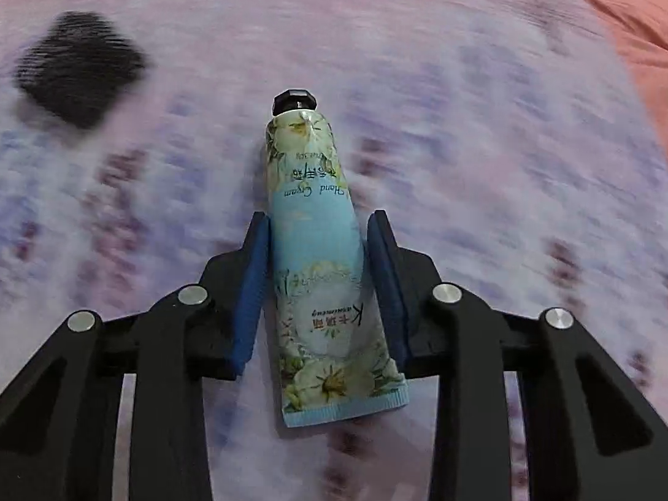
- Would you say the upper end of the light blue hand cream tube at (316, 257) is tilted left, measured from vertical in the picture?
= Yes.
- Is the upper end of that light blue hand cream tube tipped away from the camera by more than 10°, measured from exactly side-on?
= Yes.
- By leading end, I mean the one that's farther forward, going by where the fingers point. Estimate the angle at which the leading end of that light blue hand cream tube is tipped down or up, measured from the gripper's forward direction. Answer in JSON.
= {"direction": "up", "degrees": 38}
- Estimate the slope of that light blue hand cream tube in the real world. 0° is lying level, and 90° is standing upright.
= 2°.
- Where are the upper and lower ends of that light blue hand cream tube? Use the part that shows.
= (291, 90) and (345, 420)
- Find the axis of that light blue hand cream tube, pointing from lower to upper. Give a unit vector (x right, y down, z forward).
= (-0.17, -0.93, 0.32)
